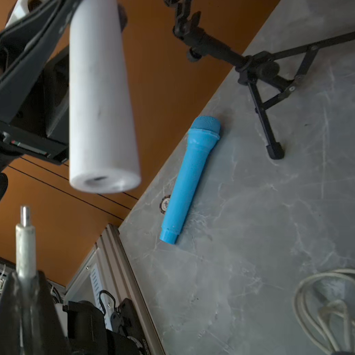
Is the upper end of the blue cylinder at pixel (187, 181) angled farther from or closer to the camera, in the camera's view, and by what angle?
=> 6° farther
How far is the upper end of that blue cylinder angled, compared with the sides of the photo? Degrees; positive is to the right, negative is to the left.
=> 20
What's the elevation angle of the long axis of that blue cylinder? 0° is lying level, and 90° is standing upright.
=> 4°
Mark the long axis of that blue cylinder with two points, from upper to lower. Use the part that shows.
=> (210, 116) and (166, 242)
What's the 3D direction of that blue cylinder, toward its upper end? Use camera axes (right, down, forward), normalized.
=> (0.32, -0.94, 0.10)
